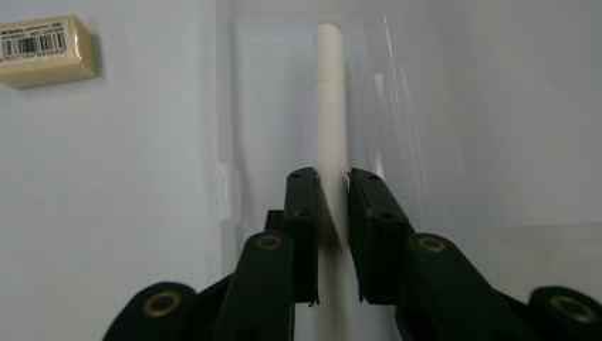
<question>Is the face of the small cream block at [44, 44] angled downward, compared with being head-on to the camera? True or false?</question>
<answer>False.</answer>
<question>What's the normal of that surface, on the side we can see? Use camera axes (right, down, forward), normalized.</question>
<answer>(0.10, -0.13, -0.99)</answer>
